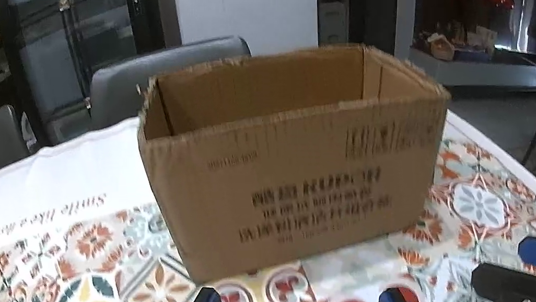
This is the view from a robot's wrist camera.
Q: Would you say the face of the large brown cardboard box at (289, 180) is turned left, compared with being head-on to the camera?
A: no
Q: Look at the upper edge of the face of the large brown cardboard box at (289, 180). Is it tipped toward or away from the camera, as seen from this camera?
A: toward
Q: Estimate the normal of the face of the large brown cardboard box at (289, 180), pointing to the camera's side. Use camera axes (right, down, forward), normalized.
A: x=0.22, y=0.53, z=-0.82
